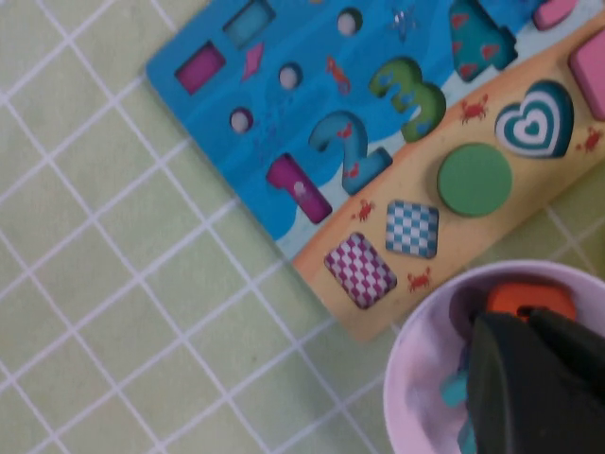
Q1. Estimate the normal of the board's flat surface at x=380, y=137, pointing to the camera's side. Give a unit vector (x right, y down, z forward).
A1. [-0.17, 0.04, -0.99]

